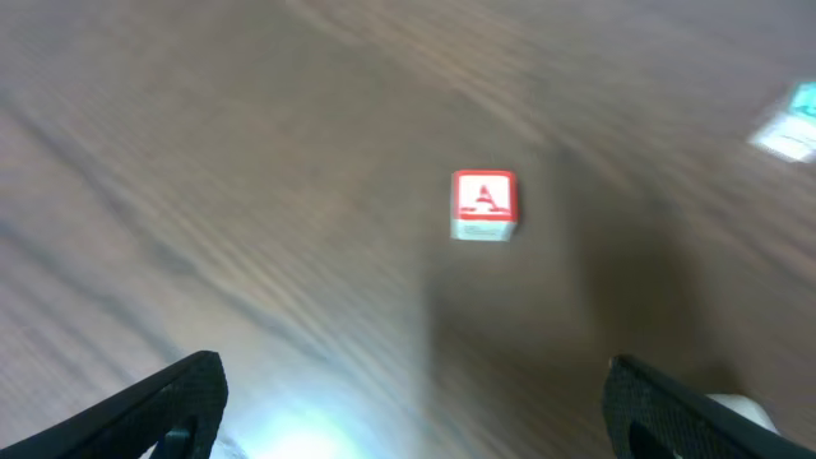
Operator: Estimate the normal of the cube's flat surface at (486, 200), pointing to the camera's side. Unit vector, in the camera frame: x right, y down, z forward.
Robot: (-0.09, -0.36, -0.93)
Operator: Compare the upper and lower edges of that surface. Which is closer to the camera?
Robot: Lower
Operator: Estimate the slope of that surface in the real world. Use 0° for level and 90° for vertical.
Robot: 1 deg
